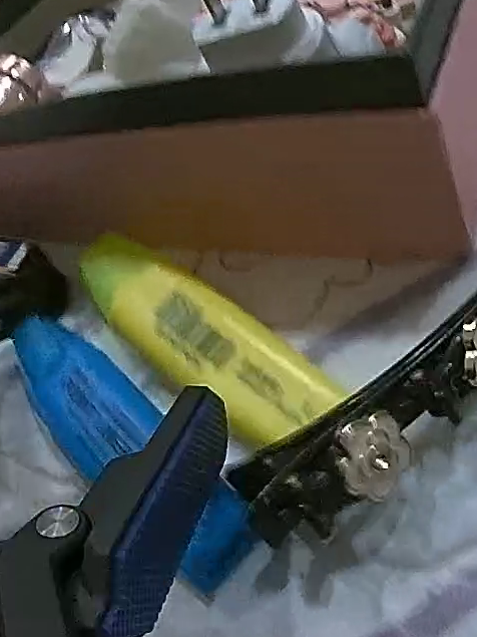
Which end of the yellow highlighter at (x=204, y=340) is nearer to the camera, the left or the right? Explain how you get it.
Ends: left (x=87, y=248); right (x=326, y=426)
Axis, right to left (right, down, forward): [-0.64, -0.42, 0.65]
Result: the right end
